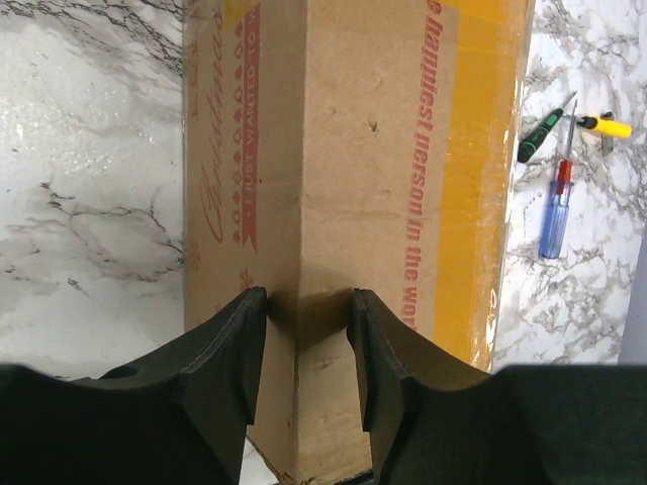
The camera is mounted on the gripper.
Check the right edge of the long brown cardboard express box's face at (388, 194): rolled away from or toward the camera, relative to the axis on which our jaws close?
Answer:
away
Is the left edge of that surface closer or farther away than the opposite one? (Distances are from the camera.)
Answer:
closer
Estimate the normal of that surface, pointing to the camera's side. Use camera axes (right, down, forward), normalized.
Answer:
x=0.53, y=0.13, z=-0.84
